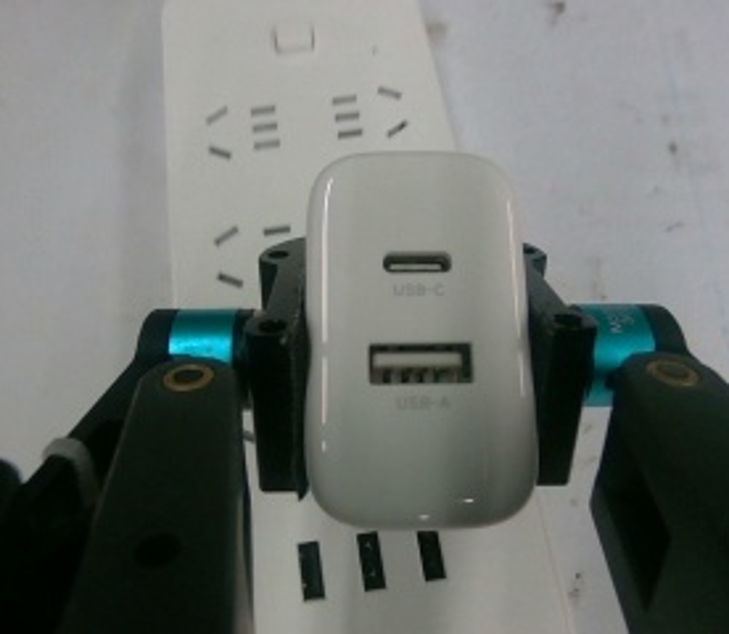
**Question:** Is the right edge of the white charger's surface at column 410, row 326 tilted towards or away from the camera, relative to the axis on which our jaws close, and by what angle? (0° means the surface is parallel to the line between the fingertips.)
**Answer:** 4° towards the camera

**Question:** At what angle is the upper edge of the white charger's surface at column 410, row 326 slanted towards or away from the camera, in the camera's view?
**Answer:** 11° away from the camera

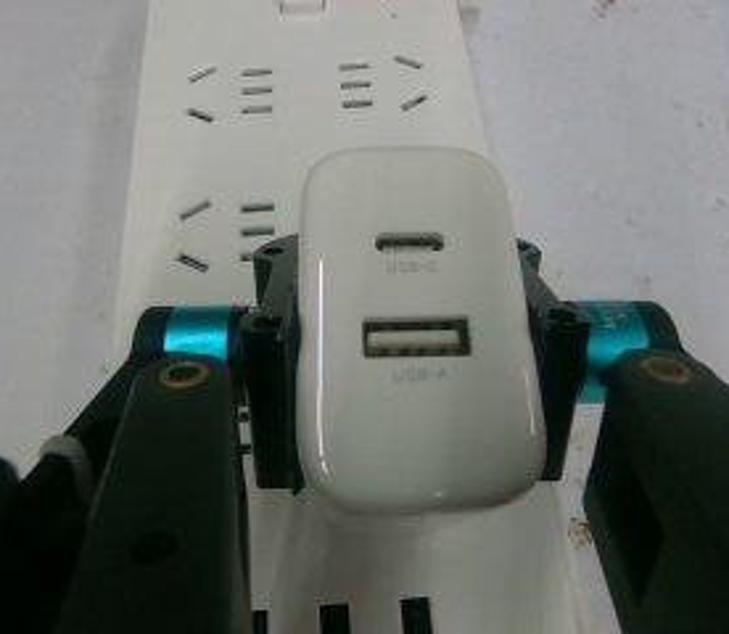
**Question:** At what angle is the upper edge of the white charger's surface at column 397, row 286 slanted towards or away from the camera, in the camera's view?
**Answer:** 24° away from the camera

